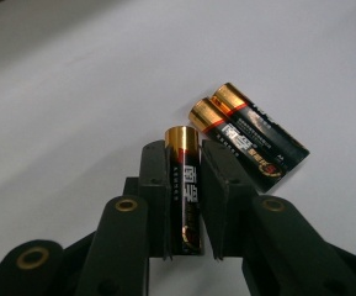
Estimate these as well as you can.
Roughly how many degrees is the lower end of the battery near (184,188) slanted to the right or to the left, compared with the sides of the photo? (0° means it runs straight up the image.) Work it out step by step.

Ends: lower (187,254); upper (181,126)
Result: Right by 3°.

